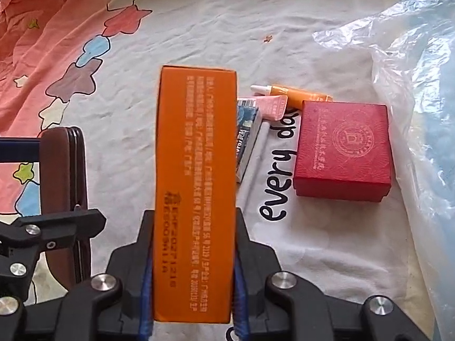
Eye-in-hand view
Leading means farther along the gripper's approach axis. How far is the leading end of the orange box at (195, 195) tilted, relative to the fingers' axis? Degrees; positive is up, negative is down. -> 66
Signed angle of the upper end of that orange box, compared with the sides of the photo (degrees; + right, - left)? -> 1
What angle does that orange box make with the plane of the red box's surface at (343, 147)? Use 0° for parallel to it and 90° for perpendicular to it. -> 25°.
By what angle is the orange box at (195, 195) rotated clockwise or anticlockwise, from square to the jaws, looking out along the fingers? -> Clockwise by 1°.
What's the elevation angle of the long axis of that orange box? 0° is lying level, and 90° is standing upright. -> 23°.
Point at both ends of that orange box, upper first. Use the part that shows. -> (197, 66) and (192, 322)
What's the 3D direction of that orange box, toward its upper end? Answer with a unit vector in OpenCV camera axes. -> (0.01, -1.00, 0.06)
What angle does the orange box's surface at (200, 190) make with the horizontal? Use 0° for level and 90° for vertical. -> 31°.
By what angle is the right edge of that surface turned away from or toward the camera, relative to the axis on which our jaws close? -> Away from the camera by 1°.
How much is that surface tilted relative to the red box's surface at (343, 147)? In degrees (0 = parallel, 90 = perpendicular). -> 32°.
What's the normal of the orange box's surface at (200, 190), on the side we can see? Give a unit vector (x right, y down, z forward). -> (0.13, -0.07, -0.99)
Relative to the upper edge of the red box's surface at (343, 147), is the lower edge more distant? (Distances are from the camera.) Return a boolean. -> False
